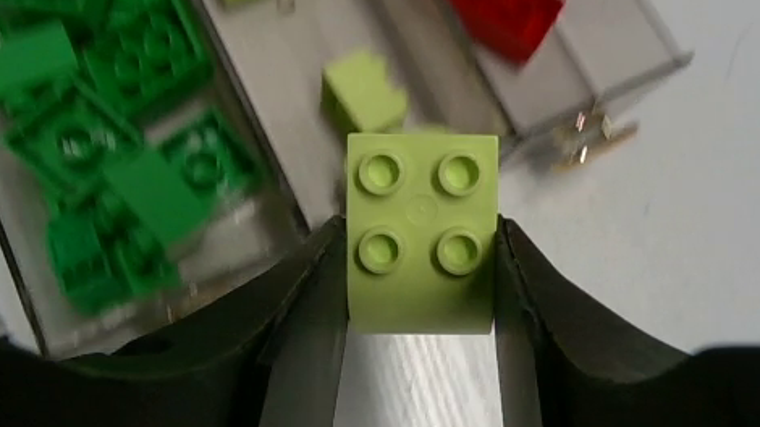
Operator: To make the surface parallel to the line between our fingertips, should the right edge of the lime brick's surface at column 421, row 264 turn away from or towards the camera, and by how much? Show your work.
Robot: Normal (right, down, forward): (-0.04, 0.18, -0.98)
Line between the fingertips: (0.99, 0.01, -0.11)
Result: Turn it 4 deg towards the camera
